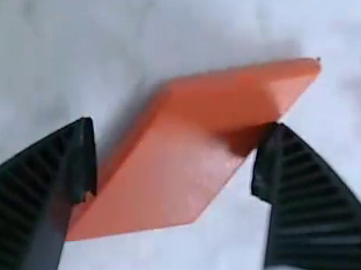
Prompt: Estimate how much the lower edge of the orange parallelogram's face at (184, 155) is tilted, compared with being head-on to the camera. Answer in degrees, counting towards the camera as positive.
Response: -27

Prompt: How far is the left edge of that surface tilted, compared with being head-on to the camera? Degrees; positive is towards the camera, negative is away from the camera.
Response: 10

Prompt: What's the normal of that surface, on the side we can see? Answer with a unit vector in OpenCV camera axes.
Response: [0.16, 0.41, -0.90]

